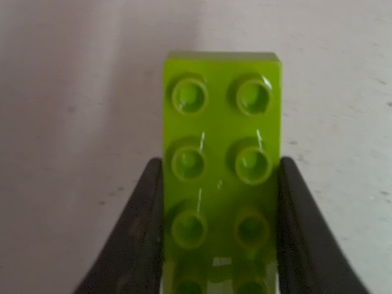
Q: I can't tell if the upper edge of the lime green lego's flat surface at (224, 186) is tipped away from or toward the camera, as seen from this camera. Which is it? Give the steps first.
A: Normal (right, down, forward): [-0.03, 0.39, -0.92]
Result: toward
